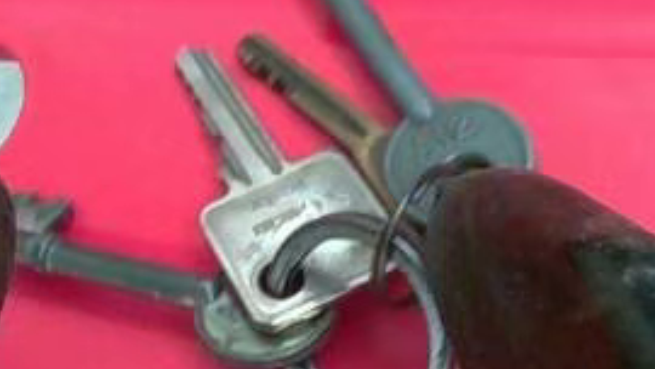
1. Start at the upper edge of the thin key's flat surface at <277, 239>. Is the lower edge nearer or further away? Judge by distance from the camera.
Nearer
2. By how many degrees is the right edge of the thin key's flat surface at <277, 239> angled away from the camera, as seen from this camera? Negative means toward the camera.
-6
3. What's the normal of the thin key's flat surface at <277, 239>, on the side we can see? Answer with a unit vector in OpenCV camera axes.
x=-0.04, y=-0.54, z=-0.84
